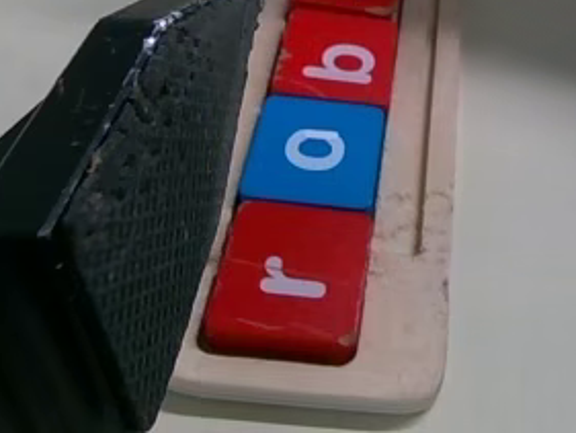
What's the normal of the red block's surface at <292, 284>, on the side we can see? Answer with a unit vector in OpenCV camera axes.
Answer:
(-0.01, -0.51, -0.86)
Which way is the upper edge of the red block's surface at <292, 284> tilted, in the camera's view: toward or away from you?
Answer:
Away.
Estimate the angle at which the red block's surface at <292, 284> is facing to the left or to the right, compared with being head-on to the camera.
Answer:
0 degrees.
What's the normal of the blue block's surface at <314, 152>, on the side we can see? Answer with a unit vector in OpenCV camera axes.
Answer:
(0.00, -0.53, -0.85)
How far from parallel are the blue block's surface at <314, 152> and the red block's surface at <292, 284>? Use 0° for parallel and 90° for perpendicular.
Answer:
1 degree.
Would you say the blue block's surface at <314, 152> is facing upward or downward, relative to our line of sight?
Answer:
Up.
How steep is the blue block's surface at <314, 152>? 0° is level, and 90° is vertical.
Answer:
1 degree.
